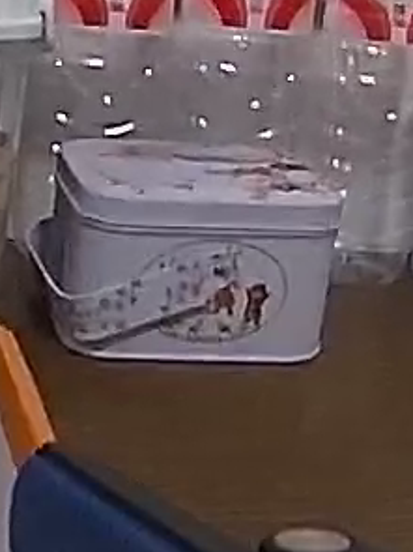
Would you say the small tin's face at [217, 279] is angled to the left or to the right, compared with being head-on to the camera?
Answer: right
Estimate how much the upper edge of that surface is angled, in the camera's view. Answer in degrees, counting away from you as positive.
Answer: -18
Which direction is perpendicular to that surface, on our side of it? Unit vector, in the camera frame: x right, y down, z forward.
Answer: (0.32, 0.28, -0.91)
